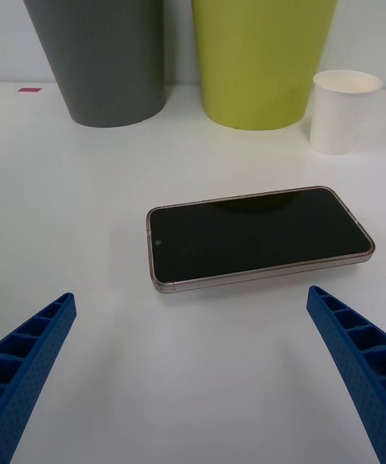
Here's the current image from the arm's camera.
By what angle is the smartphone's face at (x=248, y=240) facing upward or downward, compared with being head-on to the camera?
42 degrees up.
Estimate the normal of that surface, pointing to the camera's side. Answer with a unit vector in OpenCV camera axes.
x=-0.03, y=-0.69, z=-0.72
